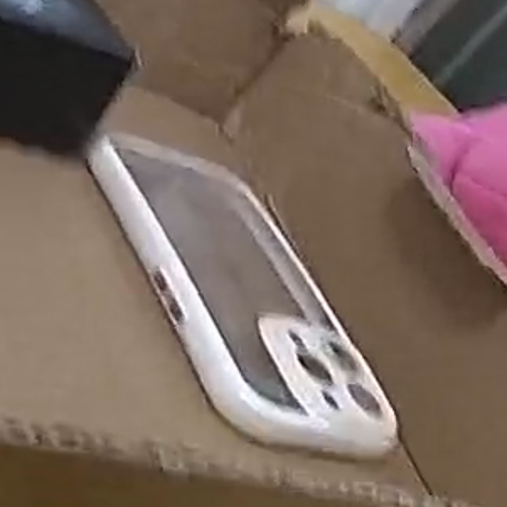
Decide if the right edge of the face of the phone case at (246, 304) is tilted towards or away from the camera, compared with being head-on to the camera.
Away
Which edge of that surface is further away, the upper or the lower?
Upper
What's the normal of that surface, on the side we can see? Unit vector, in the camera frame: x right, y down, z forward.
[0.55, -0.75, -0.37]
